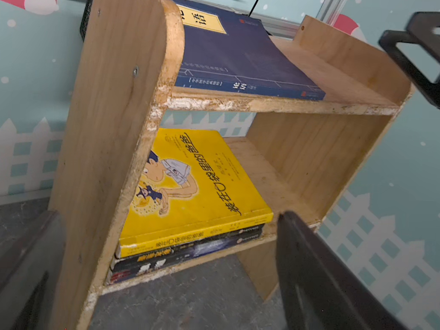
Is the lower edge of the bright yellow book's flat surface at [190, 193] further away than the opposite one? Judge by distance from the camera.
no
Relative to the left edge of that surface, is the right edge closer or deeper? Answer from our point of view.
deeper
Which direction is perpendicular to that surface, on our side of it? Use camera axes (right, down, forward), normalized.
x=0.46, y=-0.66, z=-0.59
